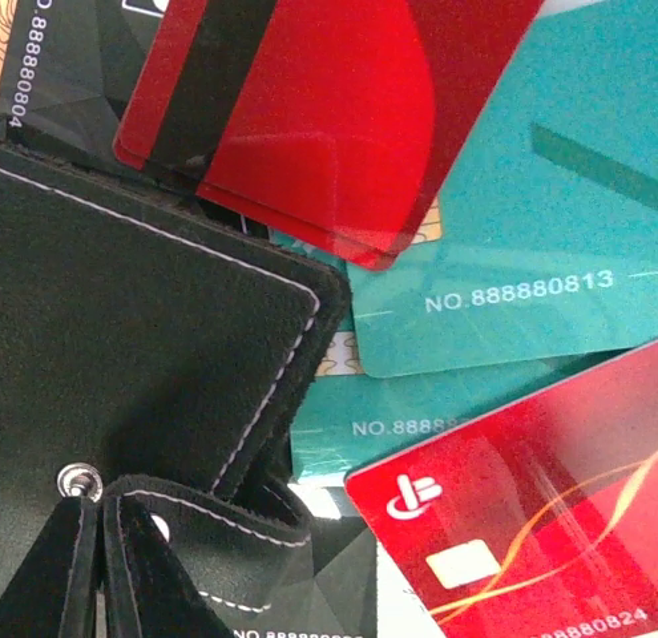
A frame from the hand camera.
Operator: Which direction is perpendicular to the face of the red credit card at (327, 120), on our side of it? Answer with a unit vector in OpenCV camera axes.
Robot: [0.15, 0.21, -0.97]
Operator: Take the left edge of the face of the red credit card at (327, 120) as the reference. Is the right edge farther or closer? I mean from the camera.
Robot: Farther
